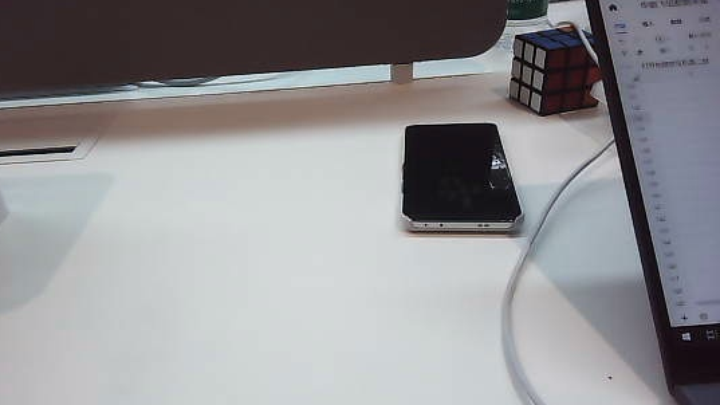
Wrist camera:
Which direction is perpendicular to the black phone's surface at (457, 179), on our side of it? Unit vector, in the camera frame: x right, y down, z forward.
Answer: [-0.03, -0.87, -0.49]
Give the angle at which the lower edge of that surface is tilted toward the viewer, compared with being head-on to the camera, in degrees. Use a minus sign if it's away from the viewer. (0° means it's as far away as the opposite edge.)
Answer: 63
